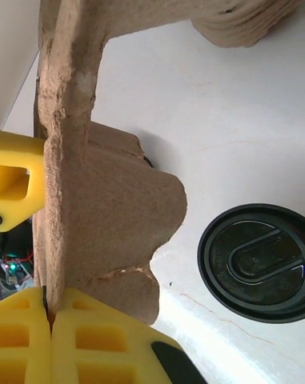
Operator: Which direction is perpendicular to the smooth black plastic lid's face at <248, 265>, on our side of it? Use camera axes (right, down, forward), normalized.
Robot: (-0.47, -0.17, -0.87)
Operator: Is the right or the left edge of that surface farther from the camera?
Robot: The left edge.
